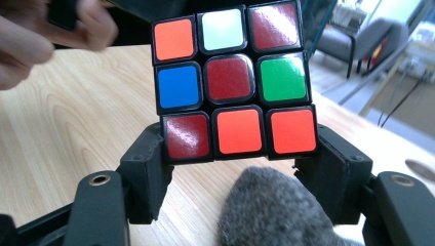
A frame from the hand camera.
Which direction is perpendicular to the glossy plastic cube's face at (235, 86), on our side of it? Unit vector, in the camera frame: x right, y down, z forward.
(-0.11, -0.07, -0.99)
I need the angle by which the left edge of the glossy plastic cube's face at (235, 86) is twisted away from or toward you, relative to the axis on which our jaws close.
away by 7°
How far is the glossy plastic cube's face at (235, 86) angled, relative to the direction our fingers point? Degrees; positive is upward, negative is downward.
22
